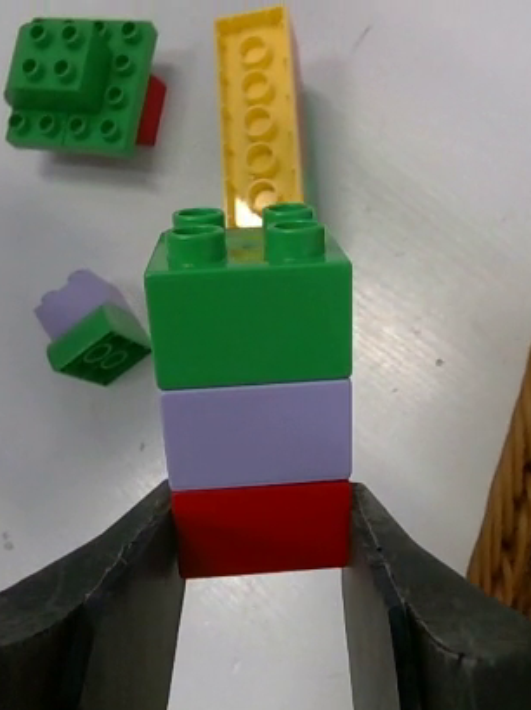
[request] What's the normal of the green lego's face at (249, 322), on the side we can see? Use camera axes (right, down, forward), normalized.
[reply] x=0.04, y=0.37, z=-0.93
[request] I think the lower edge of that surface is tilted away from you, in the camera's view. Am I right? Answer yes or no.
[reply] yes
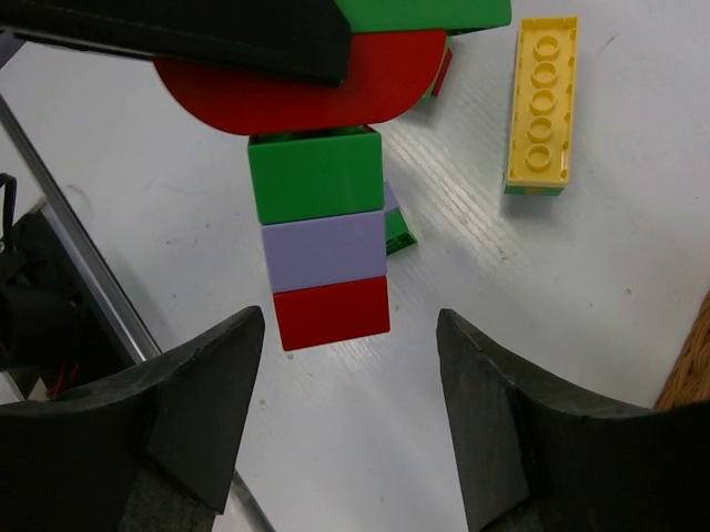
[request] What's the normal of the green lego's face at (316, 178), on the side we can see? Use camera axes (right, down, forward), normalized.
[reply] x=0.17, y=0.44, z=-0.88
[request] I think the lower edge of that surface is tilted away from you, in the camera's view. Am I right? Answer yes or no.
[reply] yes
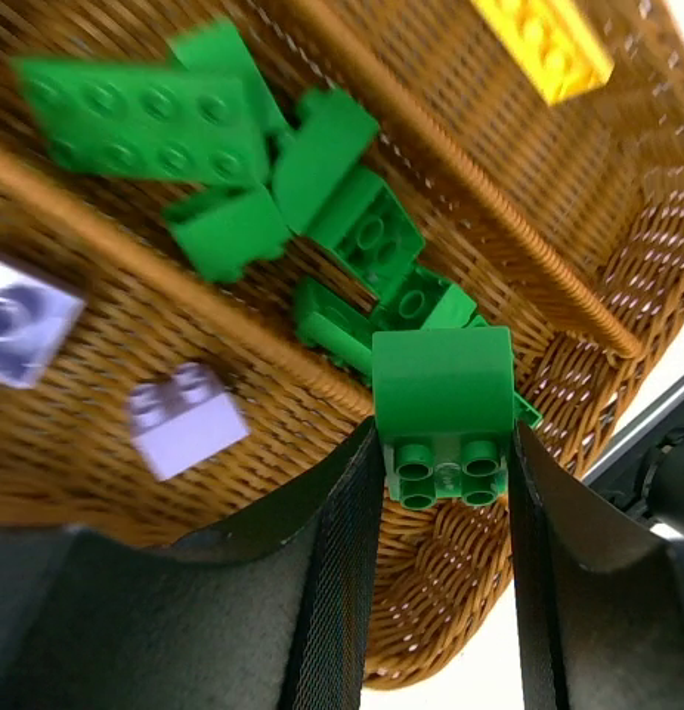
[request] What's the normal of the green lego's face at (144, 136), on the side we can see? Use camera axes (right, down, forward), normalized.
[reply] x=-0.03, y=0.54, z=-0.84
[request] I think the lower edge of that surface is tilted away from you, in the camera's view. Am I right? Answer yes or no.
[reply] yes
